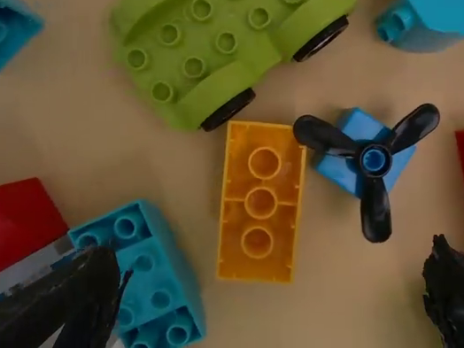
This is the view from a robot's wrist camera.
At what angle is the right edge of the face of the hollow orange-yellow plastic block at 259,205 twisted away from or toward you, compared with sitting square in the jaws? Away by 1°
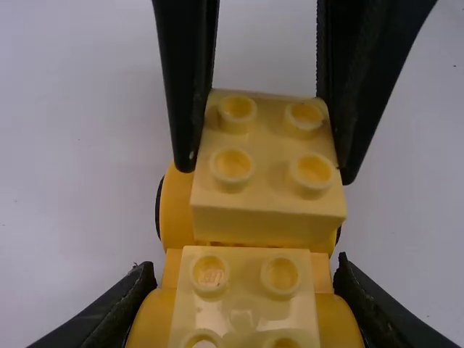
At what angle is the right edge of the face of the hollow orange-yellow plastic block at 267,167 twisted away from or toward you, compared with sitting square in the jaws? Away by 3°
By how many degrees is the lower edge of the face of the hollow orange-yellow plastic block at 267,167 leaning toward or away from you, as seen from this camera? Toward by 31°
